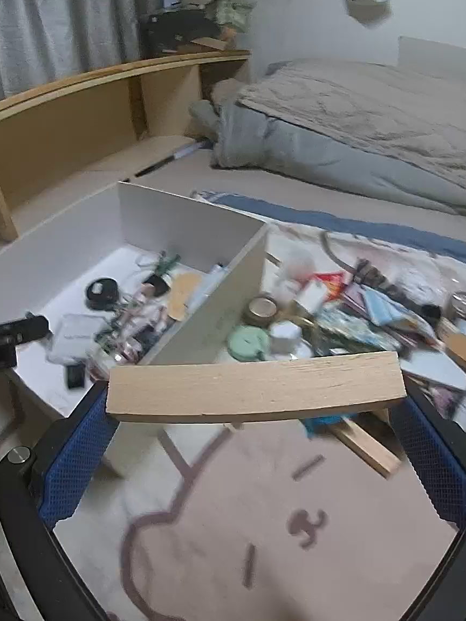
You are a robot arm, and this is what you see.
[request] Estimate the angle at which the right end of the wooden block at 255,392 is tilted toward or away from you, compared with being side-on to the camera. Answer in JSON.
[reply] {"direction": "none", "degrees": 0}
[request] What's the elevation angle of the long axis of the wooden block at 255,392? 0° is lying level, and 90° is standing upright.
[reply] 0 degrees.
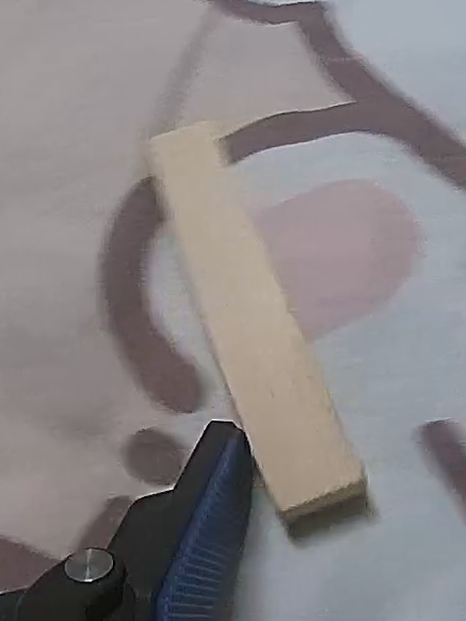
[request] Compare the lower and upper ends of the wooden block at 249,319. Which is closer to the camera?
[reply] Lower.
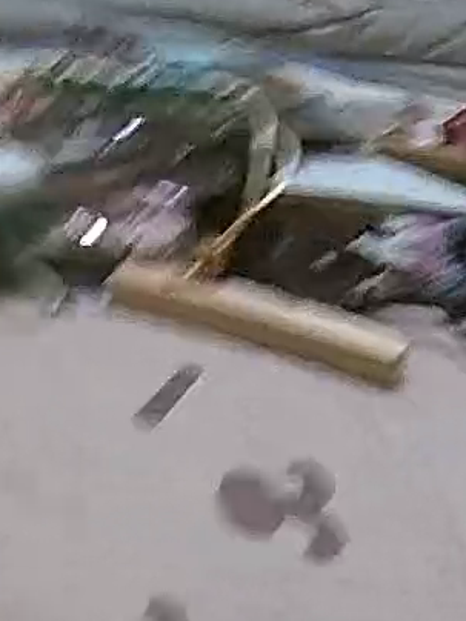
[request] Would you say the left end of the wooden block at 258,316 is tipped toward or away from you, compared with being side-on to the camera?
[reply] Away.
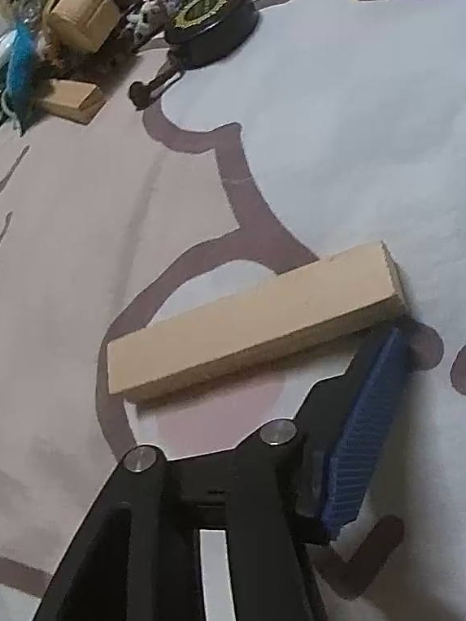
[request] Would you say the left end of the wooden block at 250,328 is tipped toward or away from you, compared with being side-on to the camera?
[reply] Away.
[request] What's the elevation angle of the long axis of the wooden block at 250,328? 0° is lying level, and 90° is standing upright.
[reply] 1 degree.
